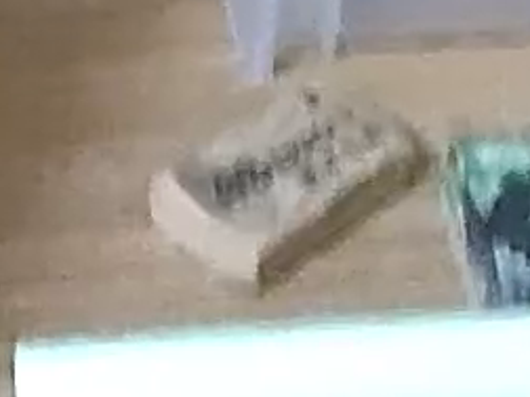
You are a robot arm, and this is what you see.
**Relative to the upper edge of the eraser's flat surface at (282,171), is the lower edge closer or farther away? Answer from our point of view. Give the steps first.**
Normal (right, down, forward): [0.06, -0.72, -0.69]
Result: Closer

